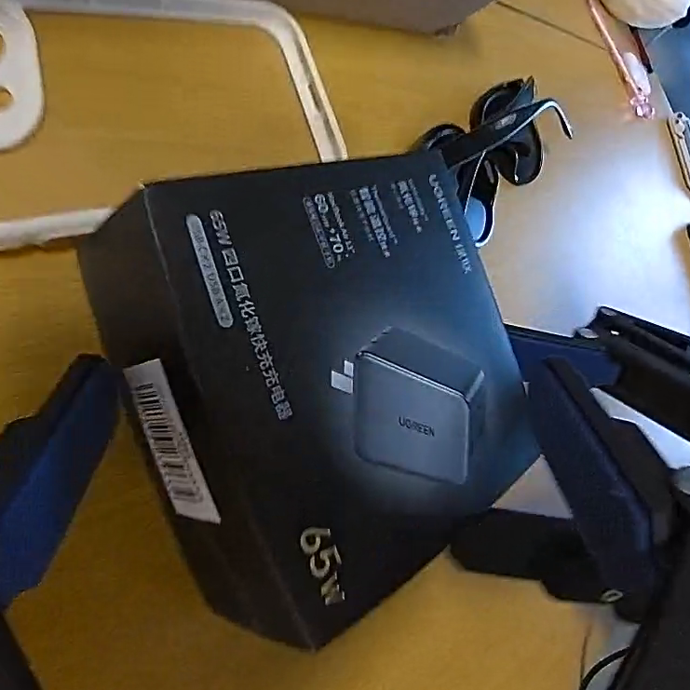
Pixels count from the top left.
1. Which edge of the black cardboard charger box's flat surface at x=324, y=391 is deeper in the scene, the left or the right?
the right edge
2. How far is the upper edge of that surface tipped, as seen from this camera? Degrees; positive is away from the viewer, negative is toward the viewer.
7
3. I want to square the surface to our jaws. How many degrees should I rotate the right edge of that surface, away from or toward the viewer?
turn it toward the viewer by 37 deg
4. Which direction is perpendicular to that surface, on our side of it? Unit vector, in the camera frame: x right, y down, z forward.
(0.64, -0.16, -0.75)
